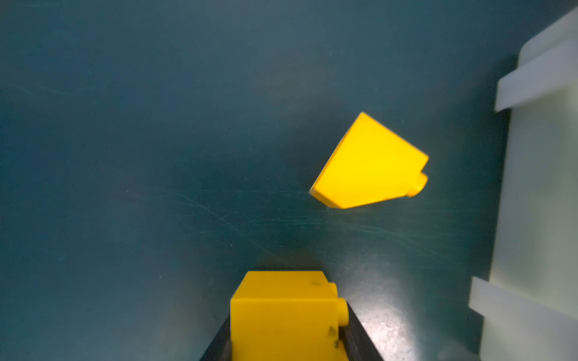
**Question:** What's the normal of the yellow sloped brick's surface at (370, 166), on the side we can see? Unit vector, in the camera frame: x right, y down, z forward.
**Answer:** [-0.04, -0.19, -0.98]

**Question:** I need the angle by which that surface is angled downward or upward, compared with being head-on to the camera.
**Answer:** Upward by 15 deg.

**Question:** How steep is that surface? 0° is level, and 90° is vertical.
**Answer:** 6 deg.

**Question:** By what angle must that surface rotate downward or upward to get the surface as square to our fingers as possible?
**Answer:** Turn it downward by 33 deg.

